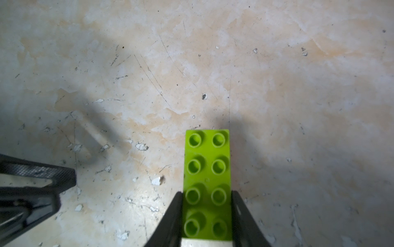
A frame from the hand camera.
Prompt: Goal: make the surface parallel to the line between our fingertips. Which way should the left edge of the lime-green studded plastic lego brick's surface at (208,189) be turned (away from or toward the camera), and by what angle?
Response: Turn it toward the camera by 3°.

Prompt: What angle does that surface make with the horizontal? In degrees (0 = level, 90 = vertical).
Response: 3°.

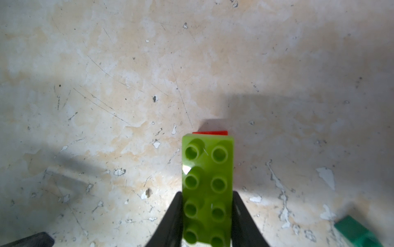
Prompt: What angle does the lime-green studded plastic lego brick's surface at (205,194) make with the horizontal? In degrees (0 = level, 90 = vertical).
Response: 6°.

